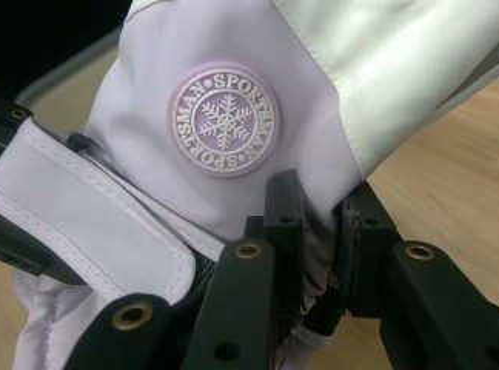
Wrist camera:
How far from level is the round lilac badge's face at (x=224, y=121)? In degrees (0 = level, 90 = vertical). 42°
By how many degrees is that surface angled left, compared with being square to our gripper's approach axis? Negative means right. -6
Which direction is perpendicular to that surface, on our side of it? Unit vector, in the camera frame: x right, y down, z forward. x=0.01, y=0.07, z=-1.00
